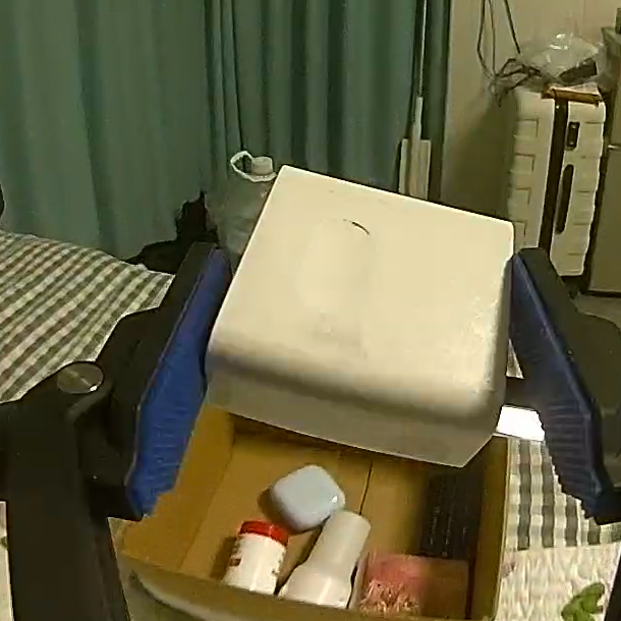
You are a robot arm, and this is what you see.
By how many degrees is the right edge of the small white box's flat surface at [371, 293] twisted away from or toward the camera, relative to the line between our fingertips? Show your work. Normal (right, down, forward): [0.07, -0.43, -0.90]
Line between the fingertips: [1.00, 0.02, -0.09]
Result: Away by 8°.
